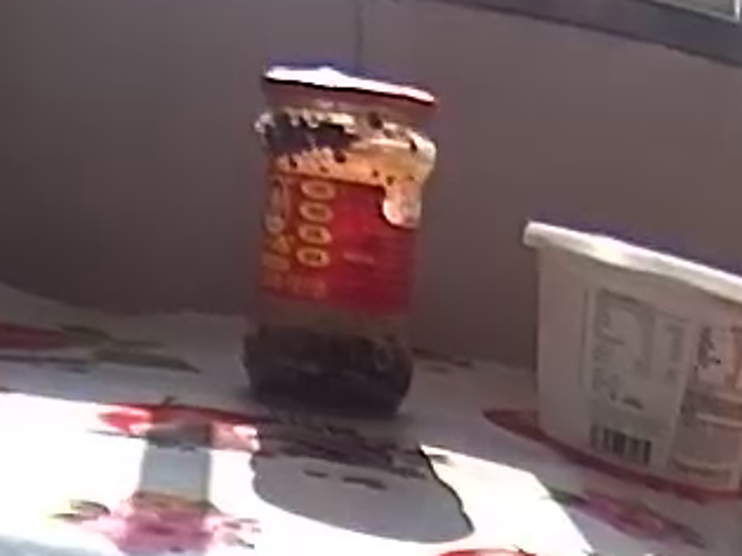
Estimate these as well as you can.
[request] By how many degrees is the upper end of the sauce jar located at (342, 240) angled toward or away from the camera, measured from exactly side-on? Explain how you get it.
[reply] Ends: upper (356, 73); lower (323, 408)
Axis, lower to upper (right, down, forward): [0.14, -0.98, -0.12]
Result: 5 deg toward.
